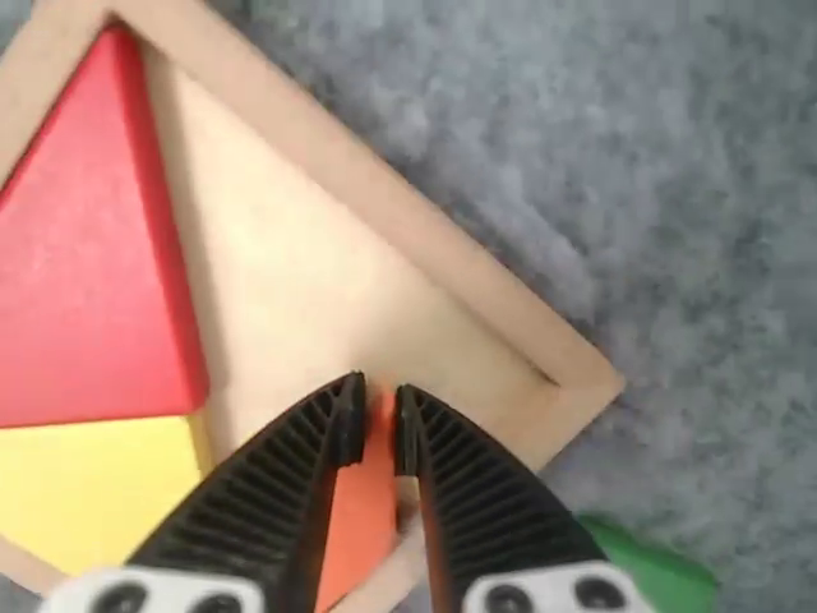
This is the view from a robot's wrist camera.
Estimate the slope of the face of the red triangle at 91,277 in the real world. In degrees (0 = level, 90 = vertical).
3 degrees
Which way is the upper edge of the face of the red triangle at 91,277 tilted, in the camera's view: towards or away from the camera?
towards the camera
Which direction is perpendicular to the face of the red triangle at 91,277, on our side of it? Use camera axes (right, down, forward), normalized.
x=0.01, y=0.37, z=-0.93
